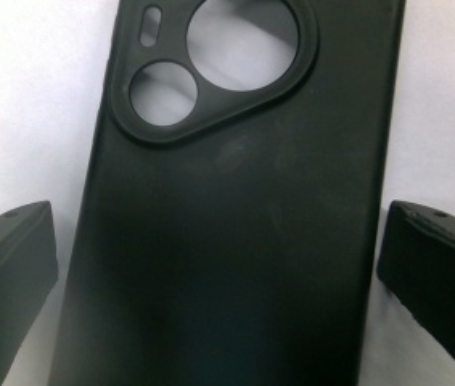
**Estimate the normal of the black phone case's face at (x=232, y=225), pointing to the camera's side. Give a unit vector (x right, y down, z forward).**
x=0.06, y=-0.02, z=-1.00

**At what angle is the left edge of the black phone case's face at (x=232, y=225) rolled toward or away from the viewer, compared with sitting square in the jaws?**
away by 4 deg

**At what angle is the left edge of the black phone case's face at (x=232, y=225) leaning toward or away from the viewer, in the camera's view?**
toward by 4 deg

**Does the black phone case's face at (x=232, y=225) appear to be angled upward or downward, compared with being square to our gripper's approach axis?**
up

